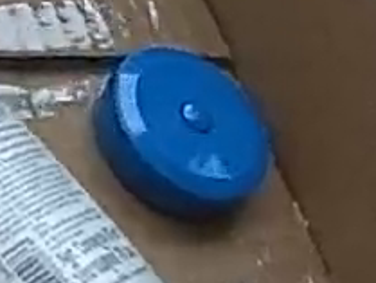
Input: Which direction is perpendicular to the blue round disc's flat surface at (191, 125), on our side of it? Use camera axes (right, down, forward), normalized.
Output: (0.51, -0.54, -0.67)
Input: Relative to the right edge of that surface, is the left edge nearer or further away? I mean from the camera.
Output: Nearer
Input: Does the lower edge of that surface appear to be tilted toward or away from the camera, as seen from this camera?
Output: Toward
